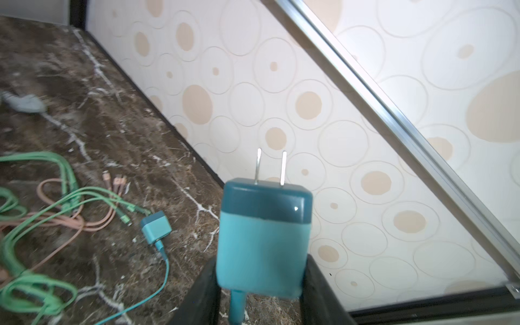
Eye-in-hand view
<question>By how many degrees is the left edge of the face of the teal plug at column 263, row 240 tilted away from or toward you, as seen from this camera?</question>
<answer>Away by 2°</answer>
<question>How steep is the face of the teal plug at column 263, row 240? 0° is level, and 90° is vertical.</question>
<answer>58°</answer>
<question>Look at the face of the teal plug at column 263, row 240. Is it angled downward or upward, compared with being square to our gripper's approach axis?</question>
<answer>Up</answer>
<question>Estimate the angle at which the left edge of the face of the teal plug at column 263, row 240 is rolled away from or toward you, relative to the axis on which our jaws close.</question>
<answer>Away by 3°</answer>
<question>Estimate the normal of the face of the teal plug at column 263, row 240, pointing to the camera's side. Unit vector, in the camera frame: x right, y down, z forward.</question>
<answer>(-0.04, 0.00, -1.00)</answer>
